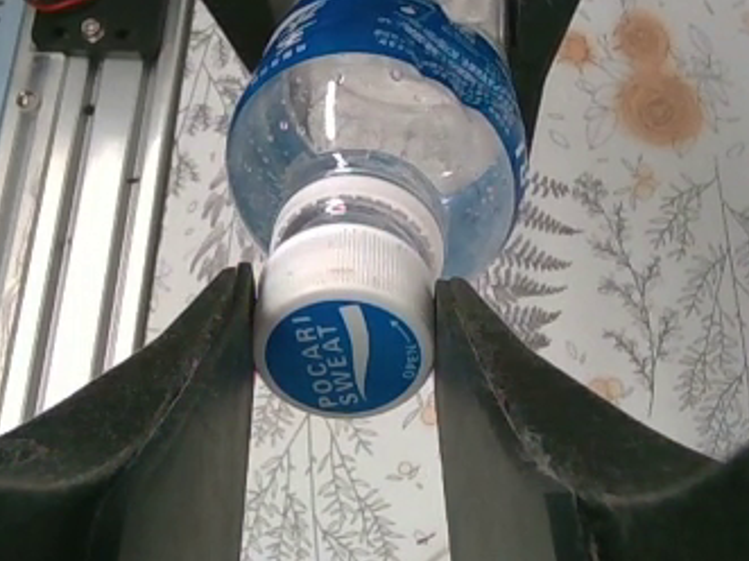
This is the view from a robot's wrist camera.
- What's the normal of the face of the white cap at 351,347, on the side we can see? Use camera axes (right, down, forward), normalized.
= x=-0.02, y=0.59, z=-0.81
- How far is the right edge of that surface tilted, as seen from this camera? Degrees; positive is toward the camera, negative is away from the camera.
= 3
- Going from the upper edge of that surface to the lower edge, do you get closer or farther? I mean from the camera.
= farther
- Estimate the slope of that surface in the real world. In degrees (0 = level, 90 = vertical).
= 51°
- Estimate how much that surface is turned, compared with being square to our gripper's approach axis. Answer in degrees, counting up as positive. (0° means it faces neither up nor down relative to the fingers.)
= 20
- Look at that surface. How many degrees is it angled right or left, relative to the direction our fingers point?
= left by 2°
